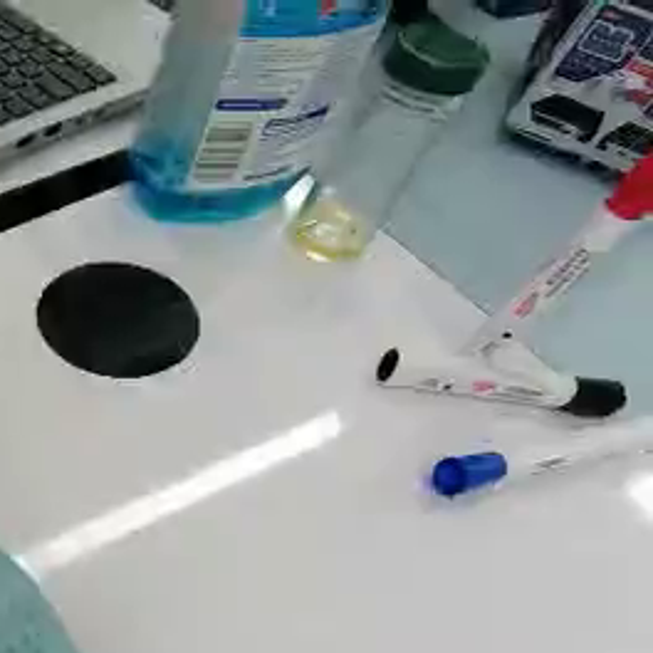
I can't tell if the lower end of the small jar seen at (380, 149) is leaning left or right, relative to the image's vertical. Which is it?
left
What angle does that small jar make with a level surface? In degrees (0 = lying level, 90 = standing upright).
85°
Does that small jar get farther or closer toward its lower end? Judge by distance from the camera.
farther
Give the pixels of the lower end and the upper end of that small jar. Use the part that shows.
(314, 257) and (453, 24)
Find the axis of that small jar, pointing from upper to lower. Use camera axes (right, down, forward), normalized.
[-0.40, 0.67, 0.63]
